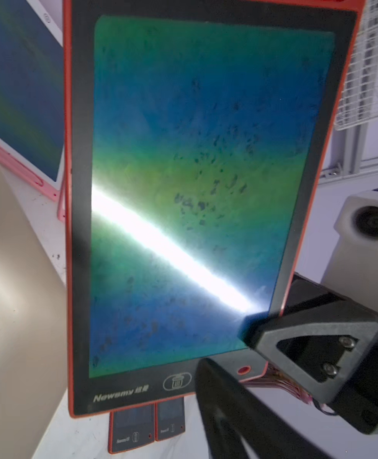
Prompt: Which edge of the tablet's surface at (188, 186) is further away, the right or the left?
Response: the right edge

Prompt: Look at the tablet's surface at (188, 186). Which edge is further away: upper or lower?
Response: the lower edge

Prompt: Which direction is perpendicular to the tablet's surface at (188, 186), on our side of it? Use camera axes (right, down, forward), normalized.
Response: (0.57, 0.32, -0.76)

